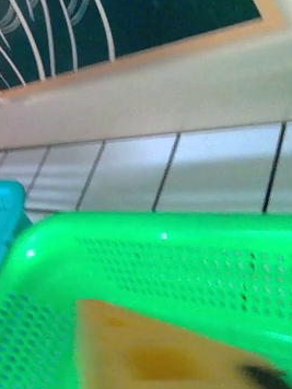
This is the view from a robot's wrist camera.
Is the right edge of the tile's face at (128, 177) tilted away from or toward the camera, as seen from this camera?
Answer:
toward the camera
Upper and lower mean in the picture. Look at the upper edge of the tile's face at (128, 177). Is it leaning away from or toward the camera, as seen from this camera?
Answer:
away from the camera
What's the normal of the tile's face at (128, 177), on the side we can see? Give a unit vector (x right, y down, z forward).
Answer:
x=-0.51, y=-0.48, z=-0.71
